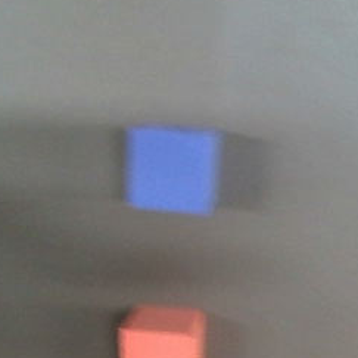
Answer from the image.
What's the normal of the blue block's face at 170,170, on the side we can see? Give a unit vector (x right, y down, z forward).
(-0.20, 0.16, -0.97)
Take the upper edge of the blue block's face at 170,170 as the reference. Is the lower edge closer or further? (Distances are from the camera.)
Further
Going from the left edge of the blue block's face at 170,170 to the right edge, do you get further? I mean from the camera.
No
